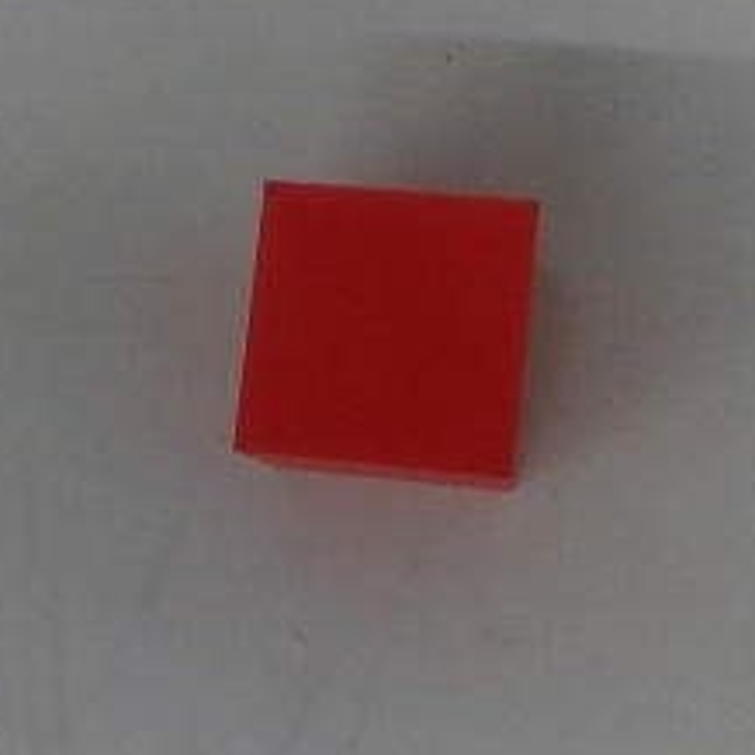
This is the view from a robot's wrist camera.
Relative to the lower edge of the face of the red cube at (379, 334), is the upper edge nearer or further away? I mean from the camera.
further away

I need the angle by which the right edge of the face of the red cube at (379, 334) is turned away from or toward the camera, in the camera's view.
toward the camera by 1°

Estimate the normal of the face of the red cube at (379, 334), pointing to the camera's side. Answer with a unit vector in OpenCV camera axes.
(-0.02, -0.14, -0.99)

